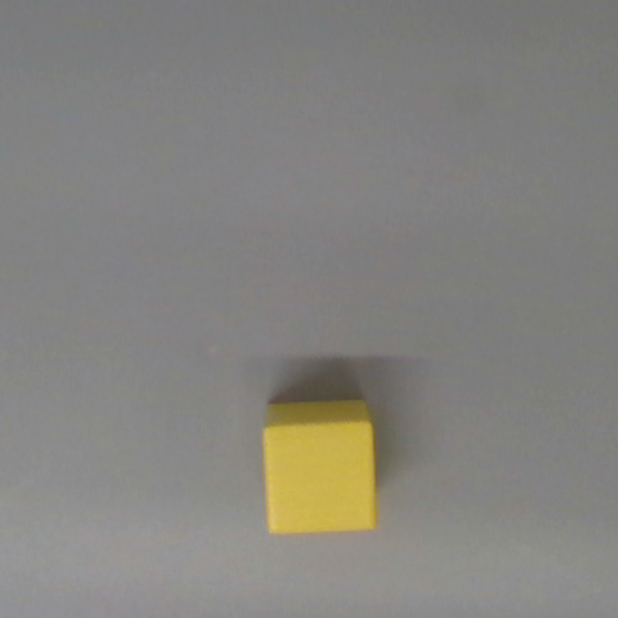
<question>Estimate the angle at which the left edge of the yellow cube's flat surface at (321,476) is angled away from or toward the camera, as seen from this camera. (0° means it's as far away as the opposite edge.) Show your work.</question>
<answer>Normal (right, down, forward): (0.03, 0.14, -0.99)
Result: 2° toward</answer>
